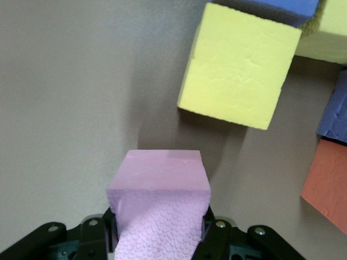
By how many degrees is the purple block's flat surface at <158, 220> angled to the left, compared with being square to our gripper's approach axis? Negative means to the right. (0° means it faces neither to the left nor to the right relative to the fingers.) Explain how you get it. Normal (right, down, forward): [-0.01, 0.24, -0.97]
Fingers: [0.01, -0.08, 1.00]
Result: 0
